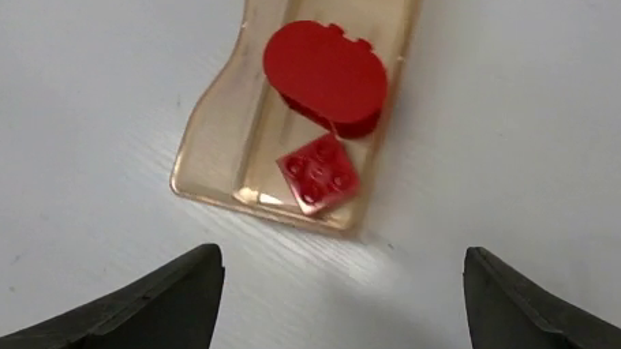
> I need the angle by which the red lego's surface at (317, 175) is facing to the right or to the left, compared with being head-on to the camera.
7° left
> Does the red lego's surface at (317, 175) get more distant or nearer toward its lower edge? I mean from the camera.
nearer
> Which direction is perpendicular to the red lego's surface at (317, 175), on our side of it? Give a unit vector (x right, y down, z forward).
(-0.13, -0.15, -0.98)
